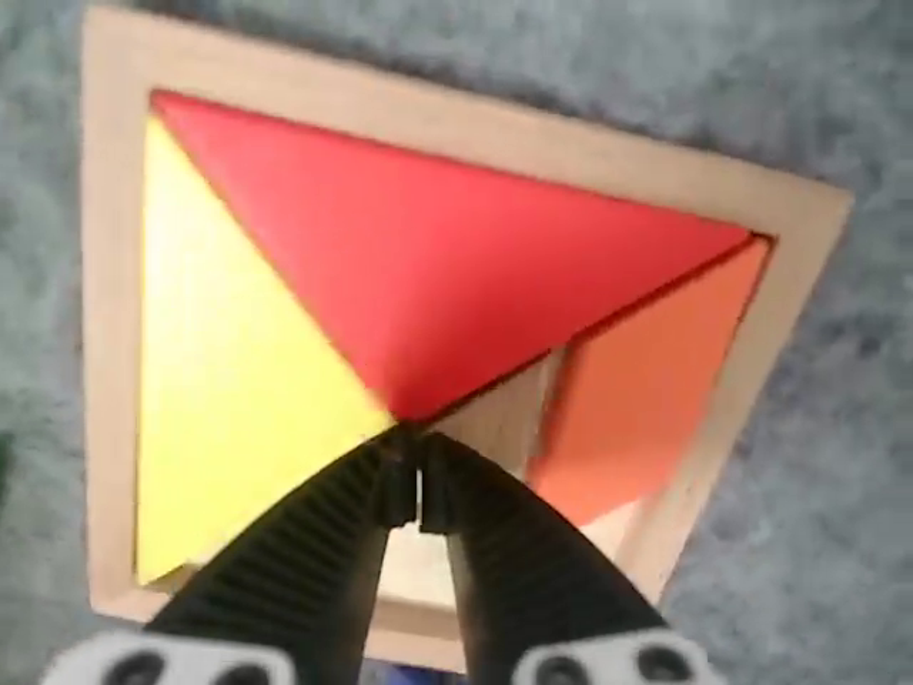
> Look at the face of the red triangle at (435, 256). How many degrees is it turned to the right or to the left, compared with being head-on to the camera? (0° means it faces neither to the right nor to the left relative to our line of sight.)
4° to the left
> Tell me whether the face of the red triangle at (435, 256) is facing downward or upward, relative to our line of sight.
downward
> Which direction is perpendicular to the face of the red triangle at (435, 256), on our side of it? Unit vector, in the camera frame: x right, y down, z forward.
(-0.03, 0.42, -0.91)
